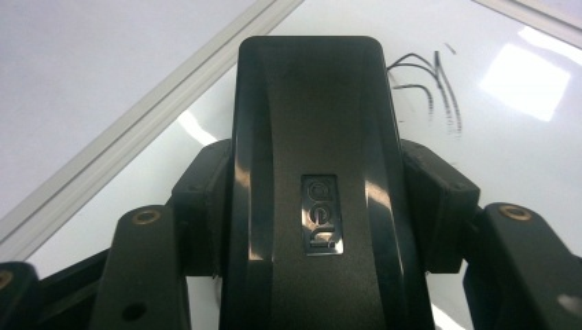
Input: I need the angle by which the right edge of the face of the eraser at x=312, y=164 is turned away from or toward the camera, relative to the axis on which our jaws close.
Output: 1° toward
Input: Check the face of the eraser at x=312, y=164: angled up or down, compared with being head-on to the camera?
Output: Up
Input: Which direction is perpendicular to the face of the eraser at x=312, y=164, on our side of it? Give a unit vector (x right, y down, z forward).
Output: (0.00, -0.31, -0.95)
